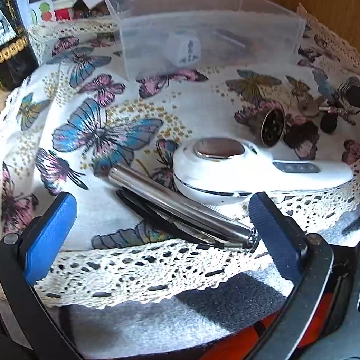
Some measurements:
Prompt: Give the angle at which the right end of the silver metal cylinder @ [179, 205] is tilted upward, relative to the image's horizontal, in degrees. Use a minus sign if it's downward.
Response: -28

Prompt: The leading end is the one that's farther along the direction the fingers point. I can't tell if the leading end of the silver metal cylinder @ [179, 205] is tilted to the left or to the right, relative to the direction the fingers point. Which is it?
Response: to the left

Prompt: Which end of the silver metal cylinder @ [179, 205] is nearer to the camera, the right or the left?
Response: the right end

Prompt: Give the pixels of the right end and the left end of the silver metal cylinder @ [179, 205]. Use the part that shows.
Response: [249, 240] and [111, 166]

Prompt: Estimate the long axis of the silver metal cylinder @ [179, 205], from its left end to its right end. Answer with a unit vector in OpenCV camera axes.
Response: x=0.87, y=0.45, z=-0.22

